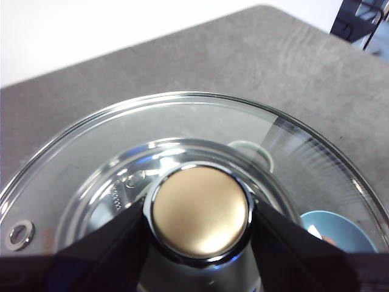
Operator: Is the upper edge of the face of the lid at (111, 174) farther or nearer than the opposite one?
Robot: Farther
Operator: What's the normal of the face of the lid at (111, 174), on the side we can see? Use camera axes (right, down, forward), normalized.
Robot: [0.05, -0.47, -0.88]
